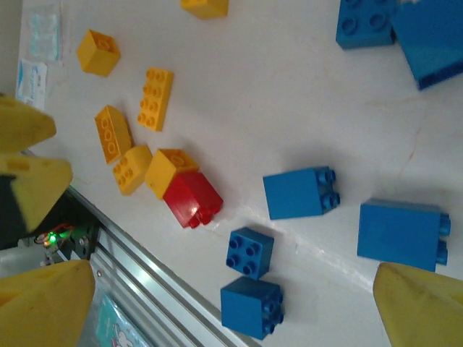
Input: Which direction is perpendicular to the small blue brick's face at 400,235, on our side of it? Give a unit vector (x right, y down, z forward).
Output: (-0.58, 0.04, -0.81)
